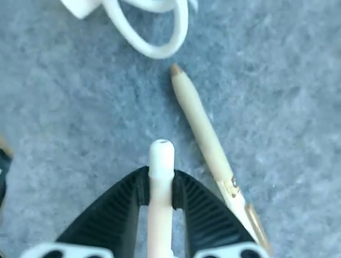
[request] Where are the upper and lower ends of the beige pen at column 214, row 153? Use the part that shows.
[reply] column 171, row 65 and column 264, row 256
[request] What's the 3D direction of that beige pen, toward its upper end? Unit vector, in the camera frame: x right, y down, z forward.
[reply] x=-0.45, y=-0.88, z=-0.14
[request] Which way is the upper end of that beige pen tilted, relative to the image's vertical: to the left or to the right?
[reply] To the left
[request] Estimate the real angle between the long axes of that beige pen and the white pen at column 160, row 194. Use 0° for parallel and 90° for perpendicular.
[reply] 27 degrees
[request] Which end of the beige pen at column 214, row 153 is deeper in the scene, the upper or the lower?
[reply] The lower end
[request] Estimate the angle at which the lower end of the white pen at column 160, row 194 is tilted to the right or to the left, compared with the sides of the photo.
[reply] 0 degrees
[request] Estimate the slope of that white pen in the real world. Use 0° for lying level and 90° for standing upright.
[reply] 2 degrees
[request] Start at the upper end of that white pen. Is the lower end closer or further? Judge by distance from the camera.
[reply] Further
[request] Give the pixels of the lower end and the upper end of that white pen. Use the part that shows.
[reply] column 160, row 257 and column 160, row 139
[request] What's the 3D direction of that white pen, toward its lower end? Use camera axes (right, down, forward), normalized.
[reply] x=-0.01, y=0.98, z=0.19
